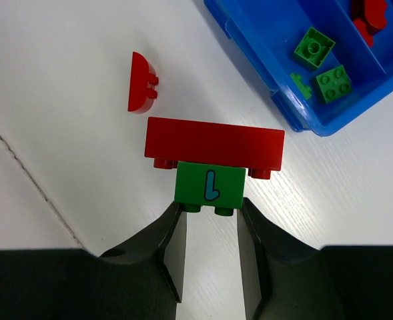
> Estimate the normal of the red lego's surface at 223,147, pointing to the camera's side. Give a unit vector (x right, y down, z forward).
x=-0.08, y=-0.02, z=-1.00
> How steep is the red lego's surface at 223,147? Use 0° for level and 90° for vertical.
6°.
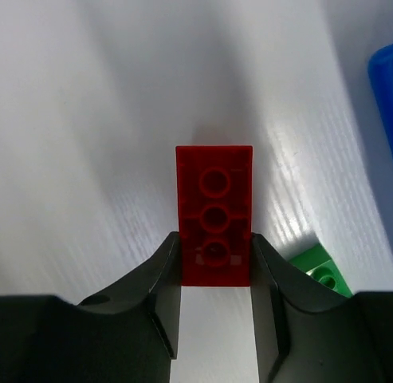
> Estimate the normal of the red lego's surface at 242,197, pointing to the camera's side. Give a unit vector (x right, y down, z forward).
x=-0.06, y=0.20, z=-0.98
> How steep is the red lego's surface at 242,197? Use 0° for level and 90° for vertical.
2°.
